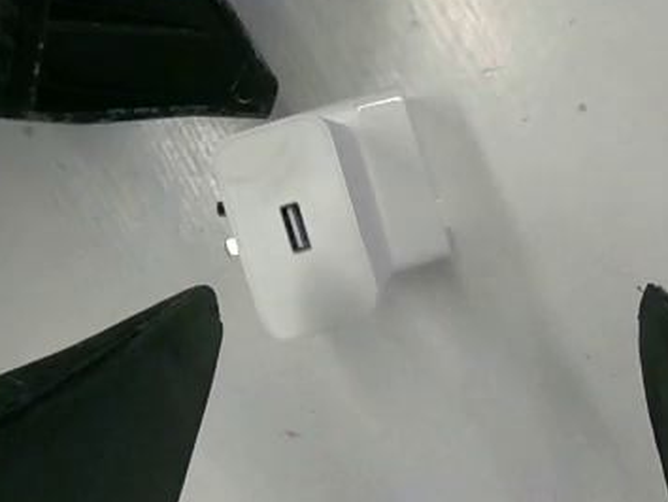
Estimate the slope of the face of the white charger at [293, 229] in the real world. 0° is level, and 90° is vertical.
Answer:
3°
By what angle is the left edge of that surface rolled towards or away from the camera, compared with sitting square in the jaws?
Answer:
towards the camera by 4°
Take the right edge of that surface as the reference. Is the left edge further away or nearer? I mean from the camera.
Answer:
further away
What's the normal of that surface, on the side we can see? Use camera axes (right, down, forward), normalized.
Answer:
x=-0.10, y=0.14, z=-0.98
